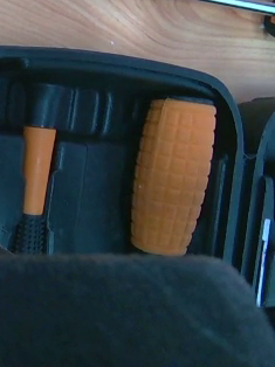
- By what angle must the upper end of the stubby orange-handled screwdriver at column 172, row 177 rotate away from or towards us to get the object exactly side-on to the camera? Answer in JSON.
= {"turn": "away", "degrees": 6}
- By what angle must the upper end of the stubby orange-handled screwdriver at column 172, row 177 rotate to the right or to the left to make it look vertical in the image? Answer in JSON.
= {"turn": "left", "degrees": 10}
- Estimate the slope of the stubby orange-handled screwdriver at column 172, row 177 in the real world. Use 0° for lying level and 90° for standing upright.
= 3 deg
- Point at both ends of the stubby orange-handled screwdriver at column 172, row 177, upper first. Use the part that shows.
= column 186, row 100 and column 158, row 255
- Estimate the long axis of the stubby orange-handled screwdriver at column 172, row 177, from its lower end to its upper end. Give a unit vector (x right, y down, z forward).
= (0.18, -0.98, -0.13)
